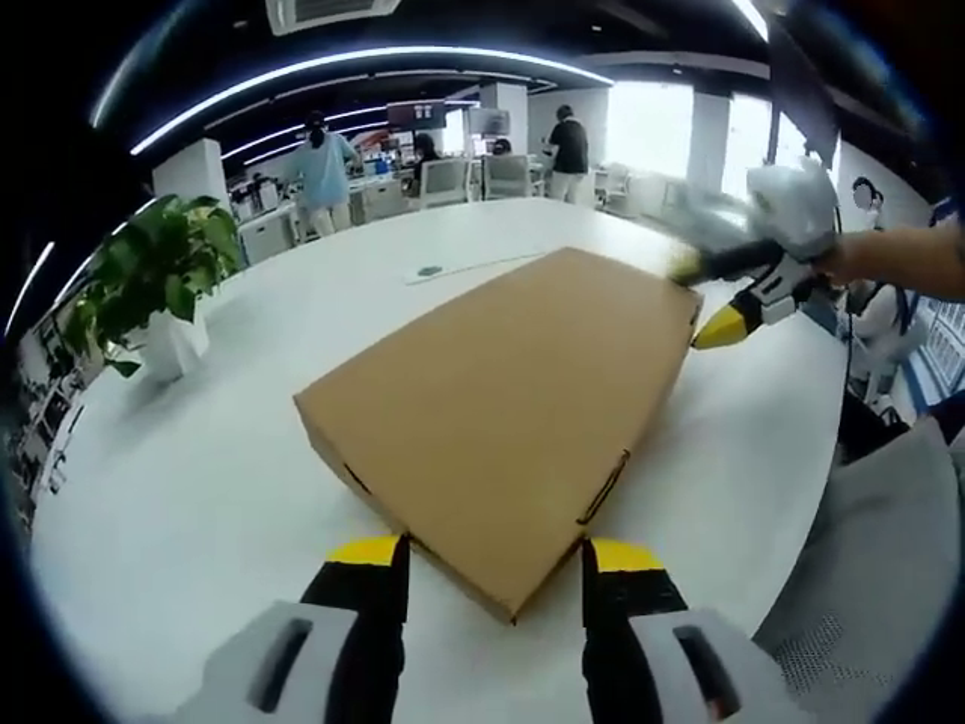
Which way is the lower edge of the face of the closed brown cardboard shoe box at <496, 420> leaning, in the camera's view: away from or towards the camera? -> towards
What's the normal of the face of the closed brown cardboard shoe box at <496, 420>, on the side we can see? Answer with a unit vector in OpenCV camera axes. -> [-0.01, -0.77, -0.64]
